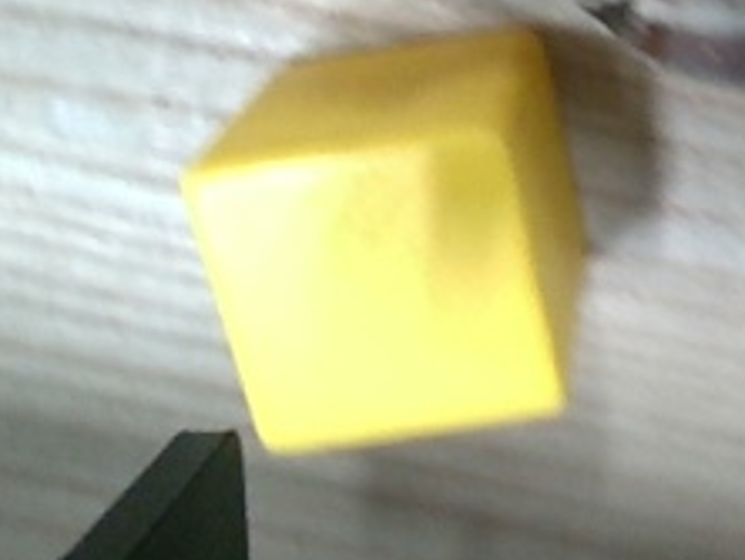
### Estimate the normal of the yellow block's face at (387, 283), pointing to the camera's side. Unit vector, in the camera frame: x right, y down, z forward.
(-0.22, 0.46, -0.86)

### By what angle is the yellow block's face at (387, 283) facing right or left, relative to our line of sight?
13 degrees left.

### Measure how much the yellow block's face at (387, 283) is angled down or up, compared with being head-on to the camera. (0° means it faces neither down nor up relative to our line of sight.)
28 degrees down.

